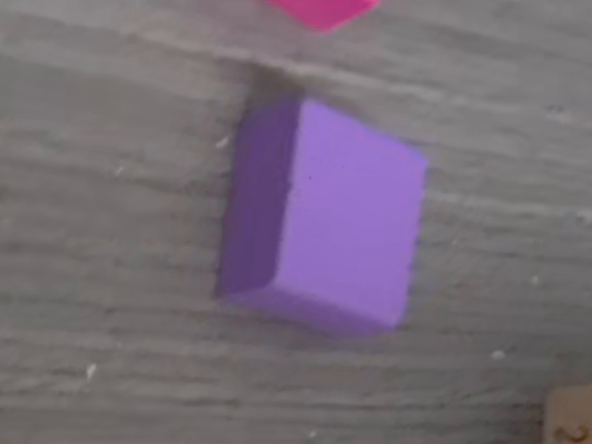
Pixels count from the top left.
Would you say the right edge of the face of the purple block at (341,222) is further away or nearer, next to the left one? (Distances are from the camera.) Further away.
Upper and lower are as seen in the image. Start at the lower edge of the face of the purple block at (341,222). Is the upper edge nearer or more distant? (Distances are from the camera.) More distant.
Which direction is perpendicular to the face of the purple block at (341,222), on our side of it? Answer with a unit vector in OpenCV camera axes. x=0.67, y=-0.16, z=-0.72
